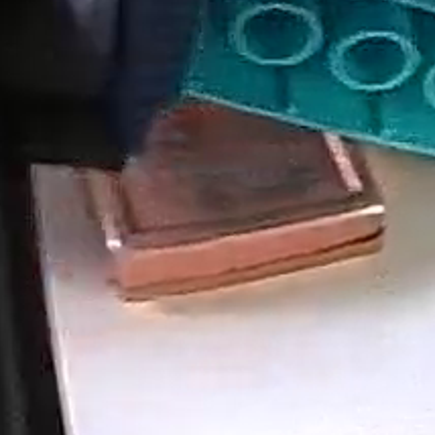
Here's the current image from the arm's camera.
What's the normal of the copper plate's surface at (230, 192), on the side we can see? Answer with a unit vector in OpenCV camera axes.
x=0.00, y=-0.51, z=-0.86

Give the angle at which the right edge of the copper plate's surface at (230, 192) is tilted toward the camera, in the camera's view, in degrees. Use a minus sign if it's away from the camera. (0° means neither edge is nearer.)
0

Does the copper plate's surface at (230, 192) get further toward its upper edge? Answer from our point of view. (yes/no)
Yes.

